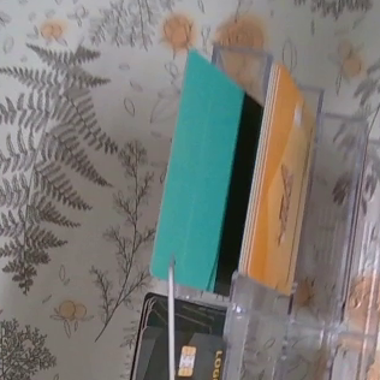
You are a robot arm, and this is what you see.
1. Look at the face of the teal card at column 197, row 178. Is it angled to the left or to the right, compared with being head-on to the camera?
right
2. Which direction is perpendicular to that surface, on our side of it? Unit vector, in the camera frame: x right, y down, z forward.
(0.73, -0.08, -0.68)
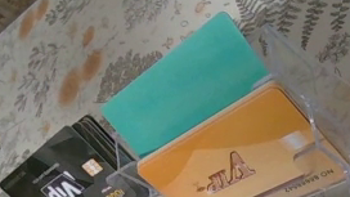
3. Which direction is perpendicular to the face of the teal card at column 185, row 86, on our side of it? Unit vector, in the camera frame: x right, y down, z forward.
(-0.39, 0.44, -0.81)
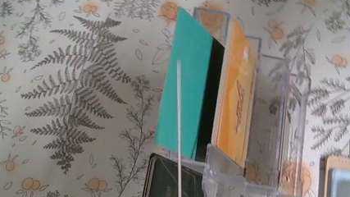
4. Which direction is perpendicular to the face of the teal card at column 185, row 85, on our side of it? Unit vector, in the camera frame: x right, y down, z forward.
(0.73, -0.14, -0.66)
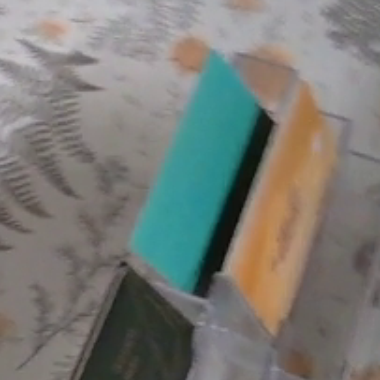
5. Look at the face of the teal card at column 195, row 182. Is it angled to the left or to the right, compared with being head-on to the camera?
right
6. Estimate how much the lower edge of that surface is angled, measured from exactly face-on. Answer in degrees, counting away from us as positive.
-5
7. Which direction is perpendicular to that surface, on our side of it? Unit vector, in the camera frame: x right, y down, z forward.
(0.77, -0.05, -0.64)
